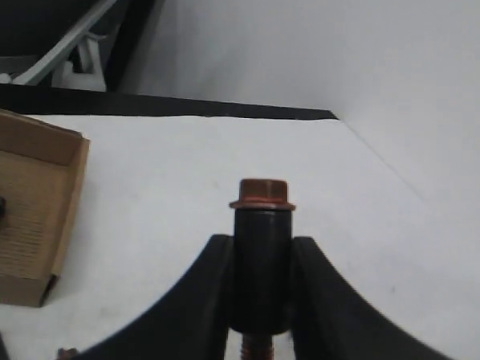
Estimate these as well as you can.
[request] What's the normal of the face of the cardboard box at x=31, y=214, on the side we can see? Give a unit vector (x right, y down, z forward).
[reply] x=0.44, y=-0.71, z=-0.55
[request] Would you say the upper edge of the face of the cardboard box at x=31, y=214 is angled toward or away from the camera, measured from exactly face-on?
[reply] away
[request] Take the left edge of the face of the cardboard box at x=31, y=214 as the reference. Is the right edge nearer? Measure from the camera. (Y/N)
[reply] N
